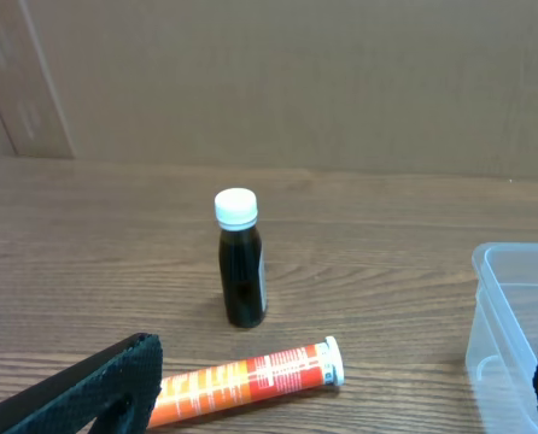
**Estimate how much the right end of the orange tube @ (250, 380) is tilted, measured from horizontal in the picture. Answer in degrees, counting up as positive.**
14

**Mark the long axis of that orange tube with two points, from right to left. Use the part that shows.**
(340, 358) and (147, 406)

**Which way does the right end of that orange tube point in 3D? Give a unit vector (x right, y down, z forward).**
[0.99, -0.15, 0.05]

